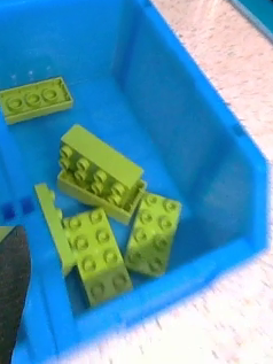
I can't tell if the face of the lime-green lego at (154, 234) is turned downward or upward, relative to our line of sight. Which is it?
Up
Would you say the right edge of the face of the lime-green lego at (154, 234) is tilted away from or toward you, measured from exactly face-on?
Away
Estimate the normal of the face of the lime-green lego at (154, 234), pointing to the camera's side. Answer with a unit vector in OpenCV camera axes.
x=0.15, y=-0.43, z=-0.89
